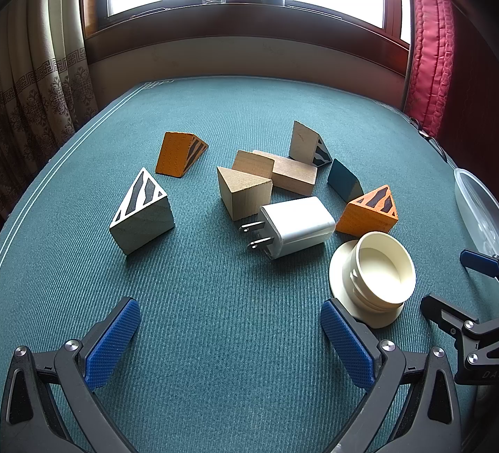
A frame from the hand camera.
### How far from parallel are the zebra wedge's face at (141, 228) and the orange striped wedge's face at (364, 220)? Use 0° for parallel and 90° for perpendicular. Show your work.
Normal (right, down, forward): [0.66, 0.58, -0.47]
Other normal: [-0.26, 0.73, -0.64]
Result: 56 degrees

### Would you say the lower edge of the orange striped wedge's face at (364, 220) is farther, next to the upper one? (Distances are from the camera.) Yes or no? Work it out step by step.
Normal (right, down, forward): [-0.26, 0.73, -0.64]
Result: Yes

